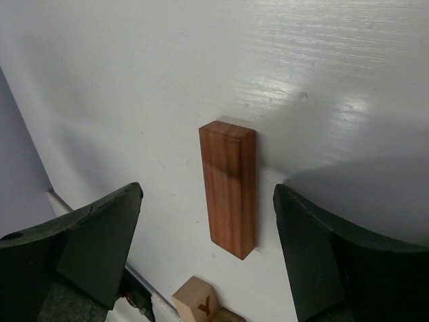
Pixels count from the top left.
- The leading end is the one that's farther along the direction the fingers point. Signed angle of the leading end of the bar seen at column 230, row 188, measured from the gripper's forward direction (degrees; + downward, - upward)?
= -67
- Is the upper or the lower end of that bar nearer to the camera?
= Upper.
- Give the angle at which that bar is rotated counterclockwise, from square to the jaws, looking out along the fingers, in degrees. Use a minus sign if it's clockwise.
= 5
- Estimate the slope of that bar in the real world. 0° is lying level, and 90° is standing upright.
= 1°.
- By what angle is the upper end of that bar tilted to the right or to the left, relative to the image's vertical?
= 4° left.
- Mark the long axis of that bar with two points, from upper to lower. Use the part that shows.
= column 225, row 119 and column 234, row 260
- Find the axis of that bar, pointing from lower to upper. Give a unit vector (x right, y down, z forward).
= (-0.08, -0.88, -0.47)
